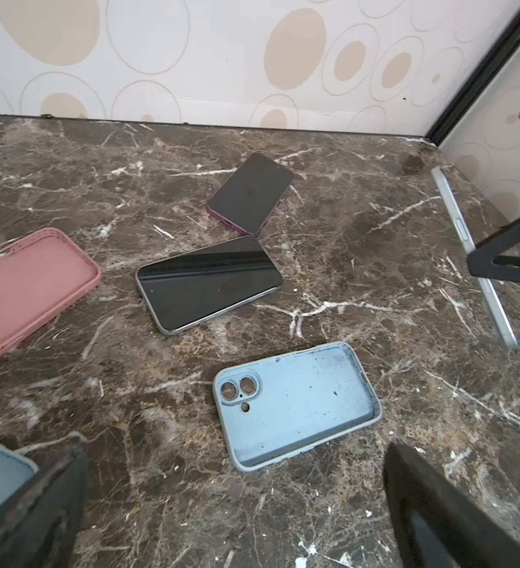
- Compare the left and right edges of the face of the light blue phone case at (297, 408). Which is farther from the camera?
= The right edge.
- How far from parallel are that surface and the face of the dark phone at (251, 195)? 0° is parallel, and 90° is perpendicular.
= 1 degree.
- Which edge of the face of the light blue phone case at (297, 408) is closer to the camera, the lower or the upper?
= The lower edge.
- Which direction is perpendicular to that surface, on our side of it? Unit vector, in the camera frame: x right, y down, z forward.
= x=0.32, y=-0.56, z=-0.76
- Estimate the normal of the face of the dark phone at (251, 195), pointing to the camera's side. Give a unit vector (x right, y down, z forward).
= x=0.31, y=-0.55, z=-0.77
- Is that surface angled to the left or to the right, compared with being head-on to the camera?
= To the right.
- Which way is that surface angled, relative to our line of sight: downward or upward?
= Upward.
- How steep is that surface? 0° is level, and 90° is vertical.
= 1 degree.
